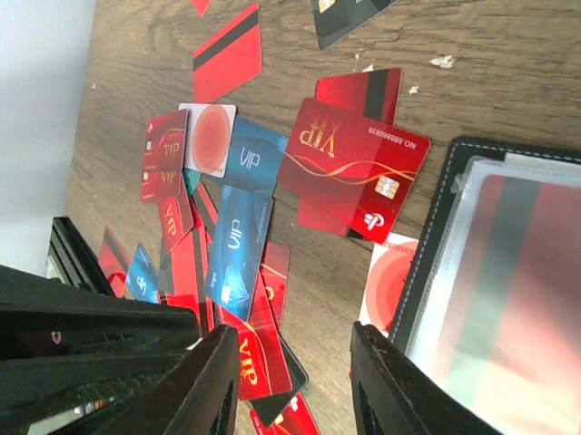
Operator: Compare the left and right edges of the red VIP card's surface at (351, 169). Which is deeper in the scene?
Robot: The left edge.
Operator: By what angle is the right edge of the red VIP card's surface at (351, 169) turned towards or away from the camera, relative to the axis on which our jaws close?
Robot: 44 degrees towards the camera.
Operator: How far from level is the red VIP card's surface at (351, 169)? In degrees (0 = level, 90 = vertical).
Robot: 1 degree.
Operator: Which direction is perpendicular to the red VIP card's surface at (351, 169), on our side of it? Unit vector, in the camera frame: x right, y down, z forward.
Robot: [-0.70, -0.04, -0.71]
